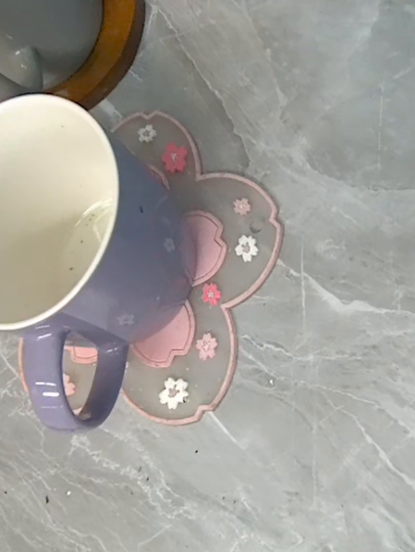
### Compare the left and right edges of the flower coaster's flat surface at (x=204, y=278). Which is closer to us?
right

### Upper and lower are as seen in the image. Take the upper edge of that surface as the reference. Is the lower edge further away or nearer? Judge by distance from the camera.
nearer

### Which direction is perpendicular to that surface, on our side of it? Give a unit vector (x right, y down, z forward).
[-0.36, -0.23, -0.90]

